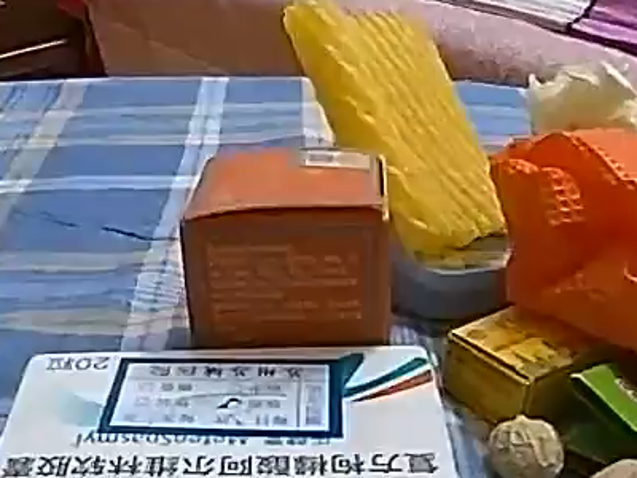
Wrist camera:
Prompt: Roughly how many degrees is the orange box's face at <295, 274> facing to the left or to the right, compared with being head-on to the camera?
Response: 4° left

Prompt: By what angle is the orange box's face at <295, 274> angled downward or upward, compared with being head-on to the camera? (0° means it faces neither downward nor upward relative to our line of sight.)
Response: 22° down

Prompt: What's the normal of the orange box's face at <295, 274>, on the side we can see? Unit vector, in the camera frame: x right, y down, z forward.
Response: x=-0.04, y=0.33, z=-0.94

